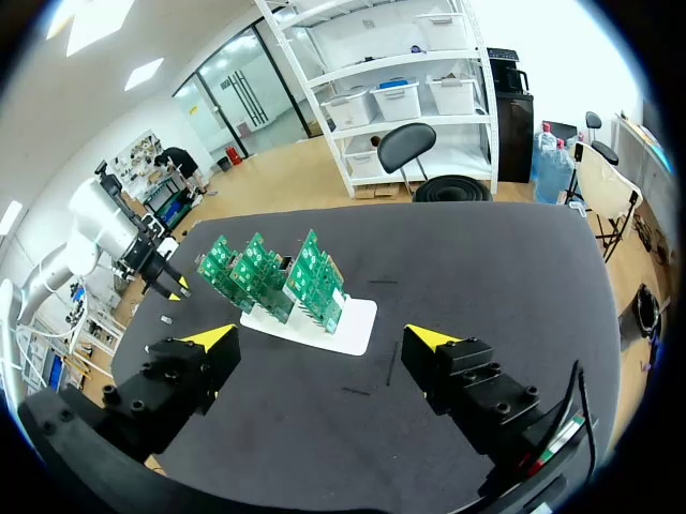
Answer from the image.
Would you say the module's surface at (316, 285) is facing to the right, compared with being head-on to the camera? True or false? True.
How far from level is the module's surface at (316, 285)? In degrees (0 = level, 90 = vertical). 90 degrees.
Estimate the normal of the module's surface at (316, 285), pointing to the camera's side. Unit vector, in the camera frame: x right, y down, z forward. x=0.91, y=0.01, z=-0.42
